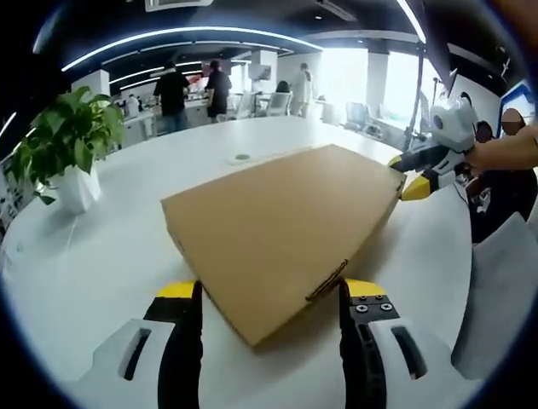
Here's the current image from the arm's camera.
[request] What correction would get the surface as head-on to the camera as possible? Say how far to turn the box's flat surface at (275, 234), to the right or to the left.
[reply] turn it to the left by 4 degrees
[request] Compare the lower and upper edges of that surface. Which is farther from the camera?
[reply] the upper edge
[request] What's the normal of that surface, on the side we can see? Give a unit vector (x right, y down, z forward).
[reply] (0.03, -0.79, -0.61)
